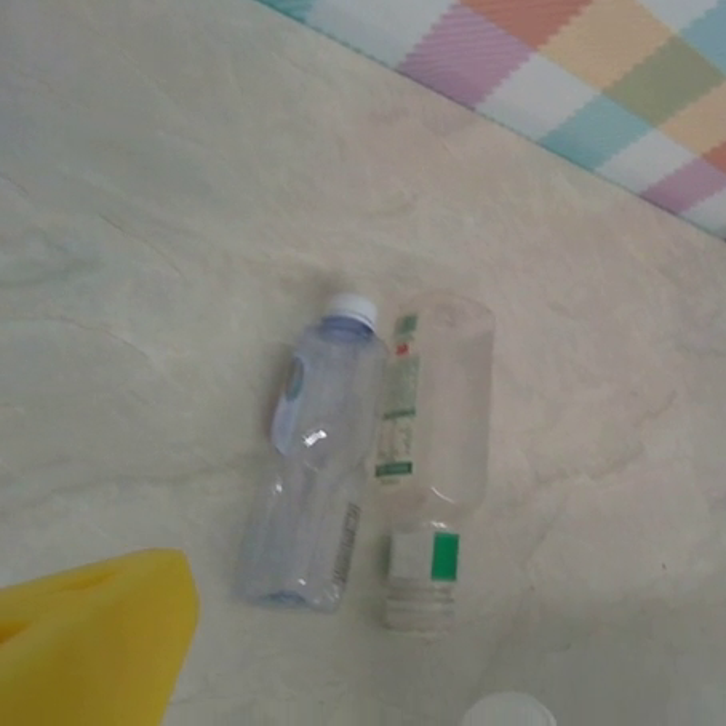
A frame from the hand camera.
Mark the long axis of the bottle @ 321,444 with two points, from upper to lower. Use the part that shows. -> 350,294 and 290,607
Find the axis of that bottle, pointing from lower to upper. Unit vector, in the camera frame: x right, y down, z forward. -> (0.15, -0.89, 0.43)
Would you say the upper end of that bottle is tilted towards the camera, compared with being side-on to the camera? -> No.
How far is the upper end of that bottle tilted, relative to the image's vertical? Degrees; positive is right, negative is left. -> 11
